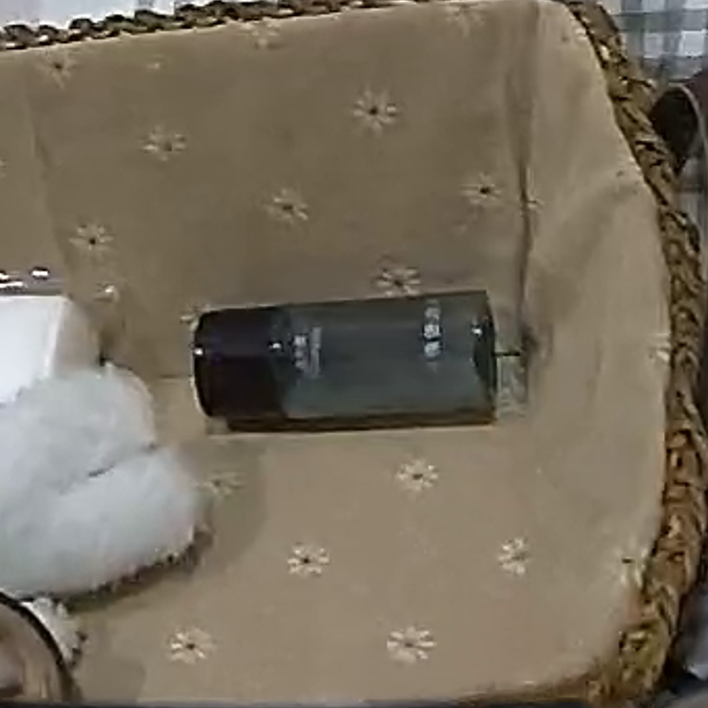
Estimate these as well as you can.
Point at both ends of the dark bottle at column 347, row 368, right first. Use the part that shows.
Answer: column 502, row 355 and column 193, row 378
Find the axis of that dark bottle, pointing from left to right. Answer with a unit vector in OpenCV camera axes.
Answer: x=0.98, y=-0.08, z=-0.20
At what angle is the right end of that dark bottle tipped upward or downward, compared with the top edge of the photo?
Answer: Upward by 4 deg
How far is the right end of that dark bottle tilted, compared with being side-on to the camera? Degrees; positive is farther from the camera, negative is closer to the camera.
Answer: -12
